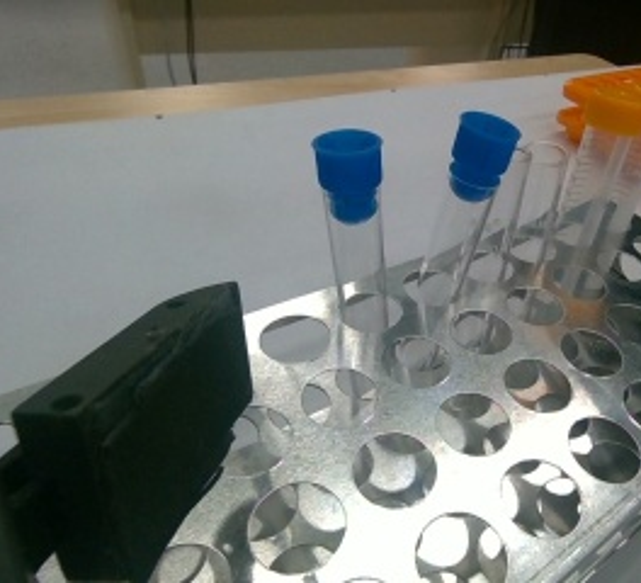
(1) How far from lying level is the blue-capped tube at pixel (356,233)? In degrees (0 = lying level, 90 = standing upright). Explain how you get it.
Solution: Ends: upper (346,129); lower (366,333)
Axis, lower to upper (right, down, forward): (-0.12, -0.65, -0.75)
Up: (-0.01, -0.75, -0.66)
Result: 80°
